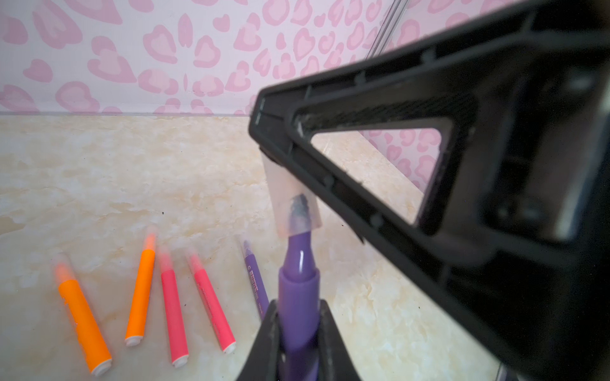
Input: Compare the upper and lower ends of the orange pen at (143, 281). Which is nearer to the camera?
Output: the lower end
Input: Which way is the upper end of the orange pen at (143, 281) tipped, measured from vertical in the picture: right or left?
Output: right
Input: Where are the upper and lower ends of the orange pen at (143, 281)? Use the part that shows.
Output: (153, 226) and (132, 346)
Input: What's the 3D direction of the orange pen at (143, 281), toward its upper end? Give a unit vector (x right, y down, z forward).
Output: (-0.32, -0.70, 0.64)
